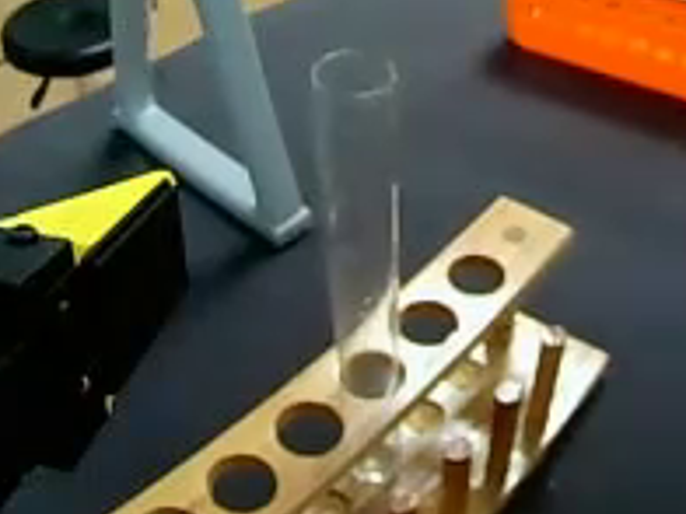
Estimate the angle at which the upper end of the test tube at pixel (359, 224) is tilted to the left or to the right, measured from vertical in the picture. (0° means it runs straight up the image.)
2 degrees to the left
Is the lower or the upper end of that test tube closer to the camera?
the upper end
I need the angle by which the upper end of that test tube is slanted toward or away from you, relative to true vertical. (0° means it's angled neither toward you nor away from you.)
0 degrees
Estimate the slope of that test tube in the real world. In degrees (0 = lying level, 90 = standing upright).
88 degrees
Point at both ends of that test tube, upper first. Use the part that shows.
(354, 50) and (367, 397)
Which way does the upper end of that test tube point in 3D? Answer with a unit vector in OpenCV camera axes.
x=-0.03, y=-0.68, z=-0.73
